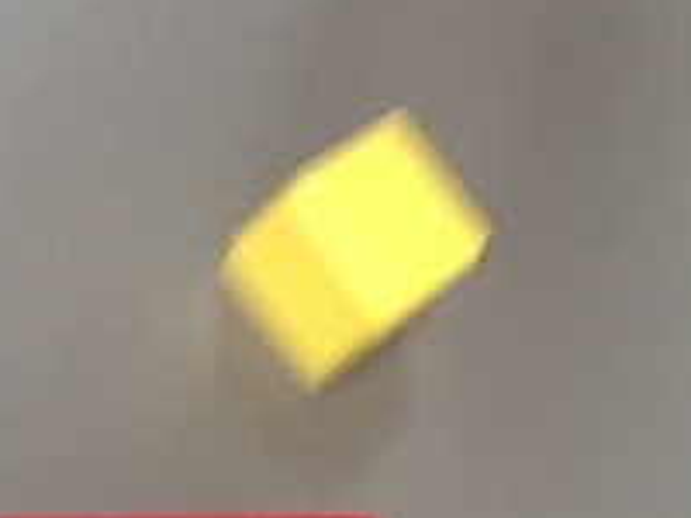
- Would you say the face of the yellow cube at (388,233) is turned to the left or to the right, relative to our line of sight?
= right
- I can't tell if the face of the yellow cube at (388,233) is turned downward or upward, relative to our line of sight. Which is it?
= up
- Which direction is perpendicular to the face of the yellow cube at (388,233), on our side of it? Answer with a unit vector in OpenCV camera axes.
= x=0.47, y=-0.36, z=-0.81
